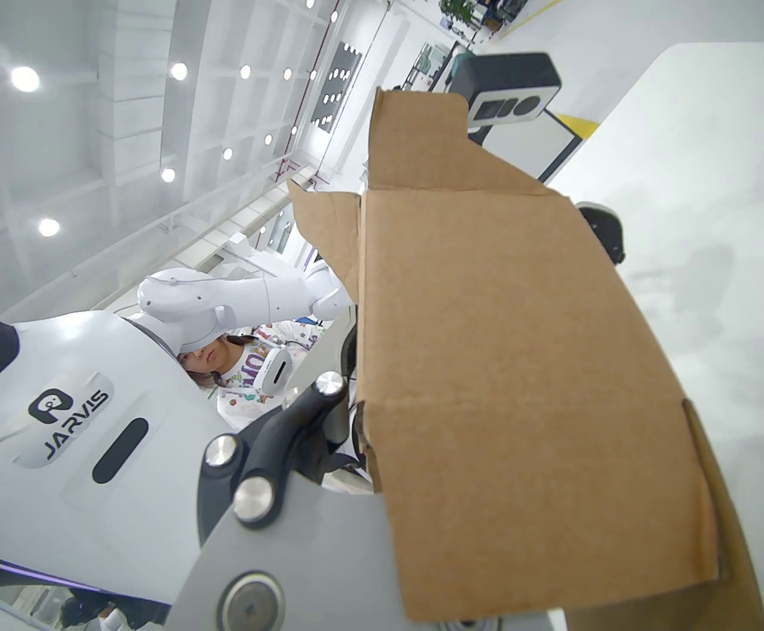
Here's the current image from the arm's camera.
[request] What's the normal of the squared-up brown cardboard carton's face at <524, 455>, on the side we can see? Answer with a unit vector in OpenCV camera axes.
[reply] (0.04, -0.43, -0.90)
